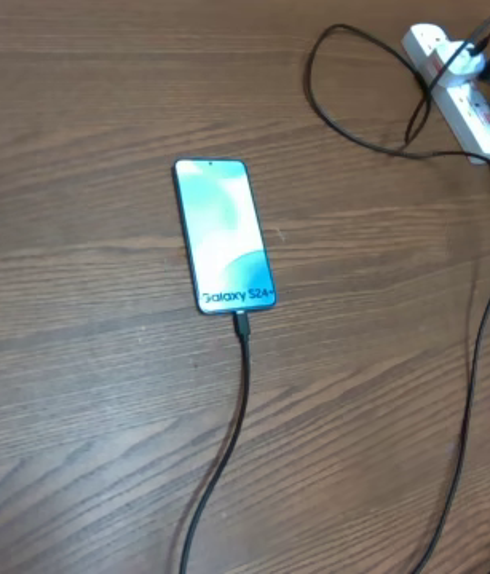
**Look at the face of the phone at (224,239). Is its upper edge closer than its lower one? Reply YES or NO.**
NO

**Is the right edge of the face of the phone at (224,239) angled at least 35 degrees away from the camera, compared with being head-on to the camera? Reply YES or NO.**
NO

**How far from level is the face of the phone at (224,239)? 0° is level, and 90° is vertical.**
1 degree

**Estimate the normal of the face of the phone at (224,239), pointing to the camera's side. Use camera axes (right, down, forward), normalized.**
x=0.32, y=-0.36, z=-0.88

